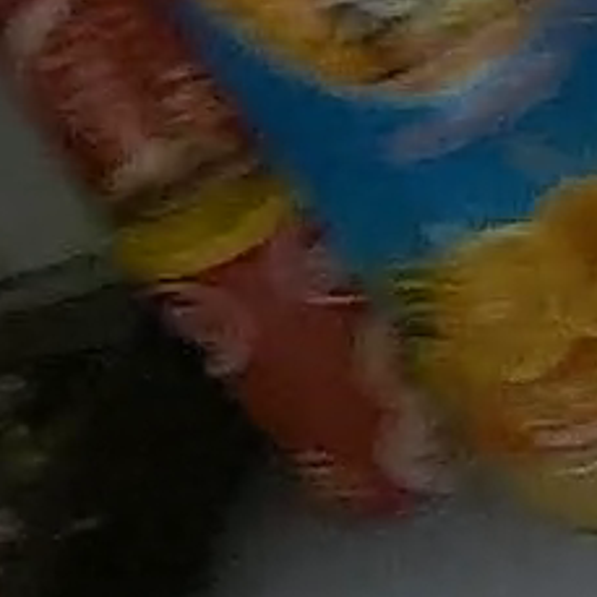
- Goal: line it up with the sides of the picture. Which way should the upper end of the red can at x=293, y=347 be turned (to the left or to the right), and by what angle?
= turn it 35 deg right
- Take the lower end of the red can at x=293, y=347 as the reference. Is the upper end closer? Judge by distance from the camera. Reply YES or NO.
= YES
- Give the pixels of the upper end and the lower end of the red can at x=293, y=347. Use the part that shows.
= x=178, y=182 and x=412, y=511
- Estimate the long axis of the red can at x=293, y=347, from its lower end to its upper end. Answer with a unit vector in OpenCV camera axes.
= x=-0.51, y=-0.72, z=-0.46
